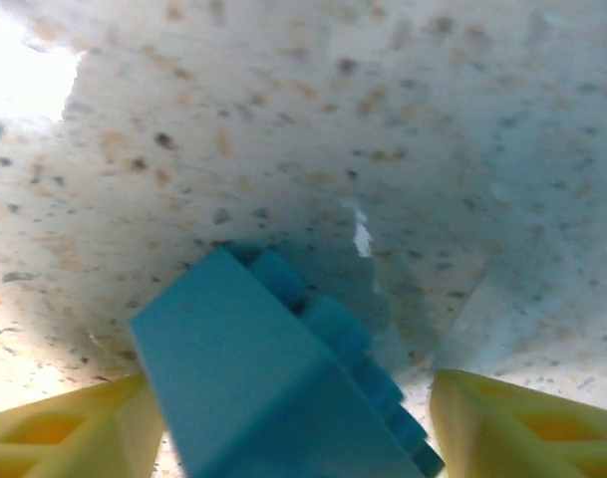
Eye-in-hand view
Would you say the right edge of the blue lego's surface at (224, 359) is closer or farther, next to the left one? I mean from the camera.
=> closer
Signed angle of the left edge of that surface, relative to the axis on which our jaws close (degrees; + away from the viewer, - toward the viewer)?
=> 23
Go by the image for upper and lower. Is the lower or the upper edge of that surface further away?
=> the upper edge
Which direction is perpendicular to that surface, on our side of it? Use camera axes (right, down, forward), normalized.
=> (-0.38, -0.67, -0.64)
